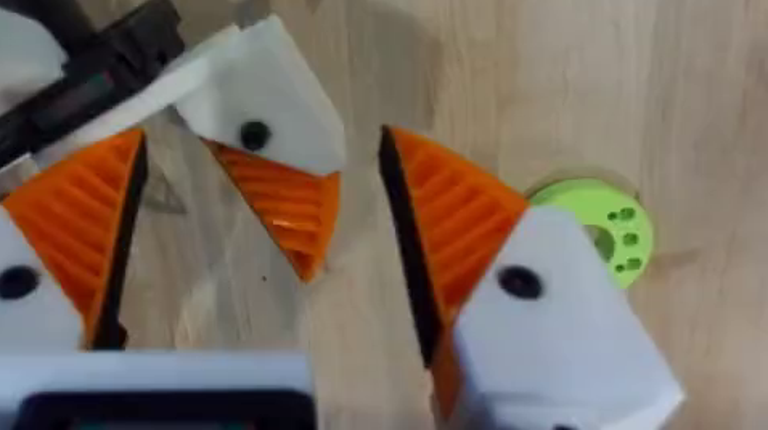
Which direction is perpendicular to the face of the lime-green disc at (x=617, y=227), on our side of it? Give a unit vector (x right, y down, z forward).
[0.14, 0.44, -0.89]
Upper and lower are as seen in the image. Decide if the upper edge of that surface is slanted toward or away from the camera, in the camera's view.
toward
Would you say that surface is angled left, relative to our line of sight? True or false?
false
